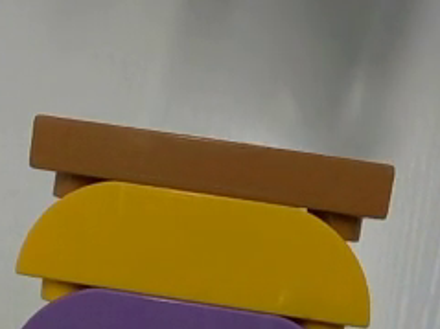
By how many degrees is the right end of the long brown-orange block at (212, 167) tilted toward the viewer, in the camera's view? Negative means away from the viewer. 6
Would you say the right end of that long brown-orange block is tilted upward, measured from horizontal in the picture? Nope
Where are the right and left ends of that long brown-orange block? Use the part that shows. (390, 195) and (32, 140)
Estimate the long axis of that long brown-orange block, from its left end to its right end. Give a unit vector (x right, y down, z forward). x=0.98, y=0.15, z=-0.09
